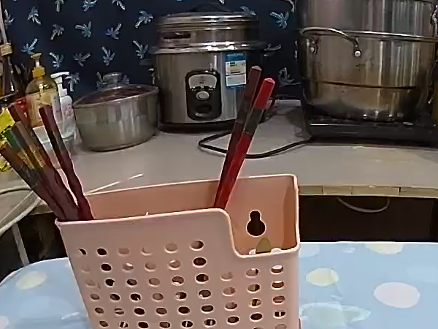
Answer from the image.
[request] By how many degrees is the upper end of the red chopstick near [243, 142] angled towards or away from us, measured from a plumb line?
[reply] 4 degrees towards us
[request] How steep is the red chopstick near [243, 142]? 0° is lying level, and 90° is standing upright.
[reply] 65 degrees
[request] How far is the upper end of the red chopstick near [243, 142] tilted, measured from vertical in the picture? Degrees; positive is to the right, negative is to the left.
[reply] 23
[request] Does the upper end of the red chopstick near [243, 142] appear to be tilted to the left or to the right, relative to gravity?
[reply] to the right
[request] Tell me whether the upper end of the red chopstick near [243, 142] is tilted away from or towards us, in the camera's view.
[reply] towards us
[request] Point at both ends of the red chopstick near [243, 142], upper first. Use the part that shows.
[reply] [271, 78] and [217, 207]
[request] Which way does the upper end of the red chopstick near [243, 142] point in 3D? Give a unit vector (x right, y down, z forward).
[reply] x=0.33, y=-0.88, z=-0.35
